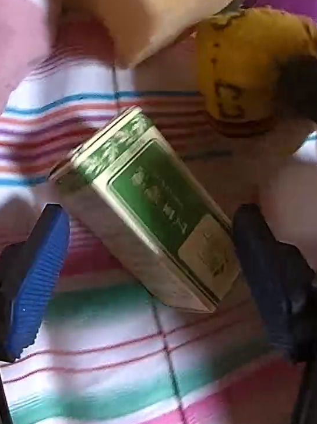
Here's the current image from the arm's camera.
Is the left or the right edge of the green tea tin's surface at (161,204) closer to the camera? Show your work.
Normal (right, down, forward): x=0.50, y=-0.04, z=-0.86
Result: left

